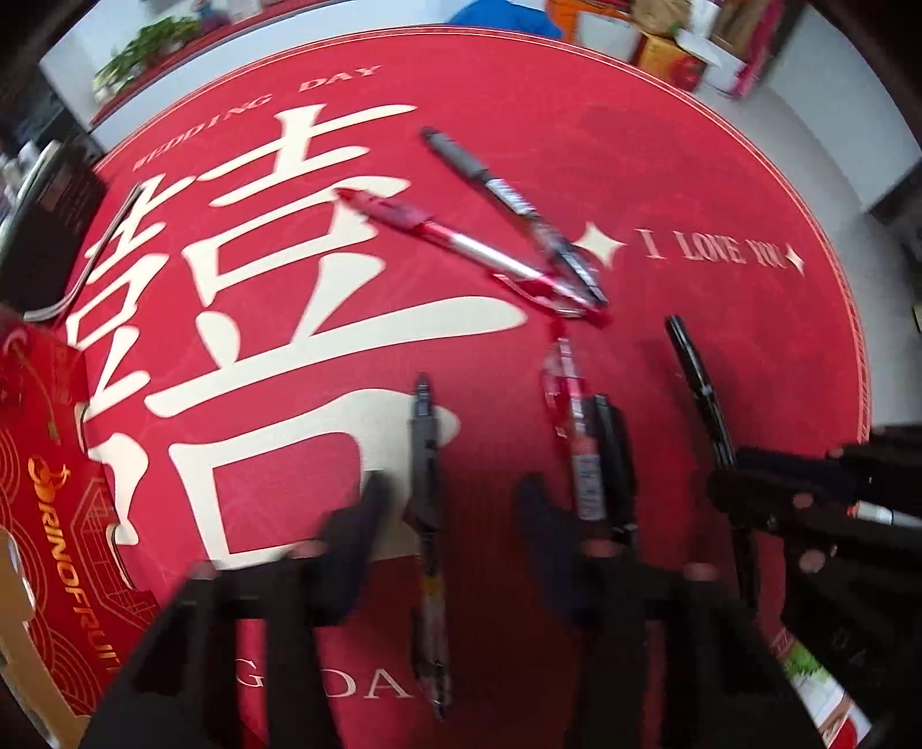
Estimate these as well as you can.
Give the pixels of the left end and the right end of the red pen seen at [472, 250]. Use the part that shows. [335, 190] and [601, 325]
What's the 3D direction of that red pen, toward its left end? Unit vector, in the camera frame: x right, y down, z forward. [-0.86, -0.51, 0.09]
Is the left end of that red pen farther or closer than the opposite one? farther
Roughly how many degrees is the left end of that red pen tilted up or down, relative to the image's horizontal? 27 deg up
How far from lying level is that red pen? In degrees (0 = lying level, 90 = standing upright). 1 deg
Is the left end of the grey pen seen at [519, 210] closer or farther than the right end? farther
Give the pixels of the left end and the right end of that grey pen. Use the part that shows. [421, 129] and [607, 303]
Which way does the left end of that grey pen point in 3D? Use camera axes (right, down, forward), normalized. [-0.60, -0.78, 0.18]
